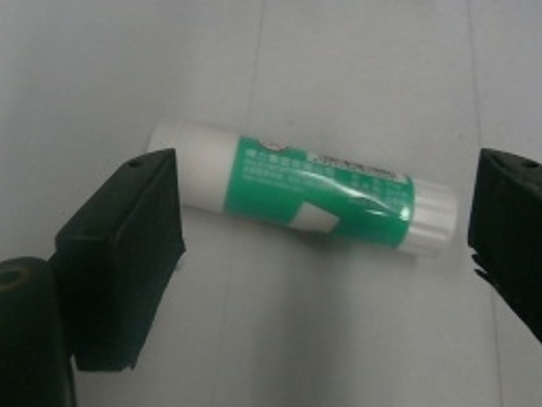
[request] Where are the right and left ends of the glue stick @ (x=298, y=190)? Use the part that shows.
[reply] (x=454, y=227) and (x=147, y=153)
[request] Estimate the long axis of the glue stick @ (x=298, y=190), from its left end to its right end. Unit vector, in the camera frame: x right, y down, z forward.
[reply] (0.97, 0.23, 0.05)
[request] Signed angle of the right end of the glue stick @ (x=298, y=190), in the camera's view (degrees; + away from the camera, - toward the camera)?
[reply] 6
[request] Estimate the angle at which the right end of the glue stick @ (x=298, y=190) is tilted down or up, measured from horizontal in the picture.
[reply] 13 degrees down
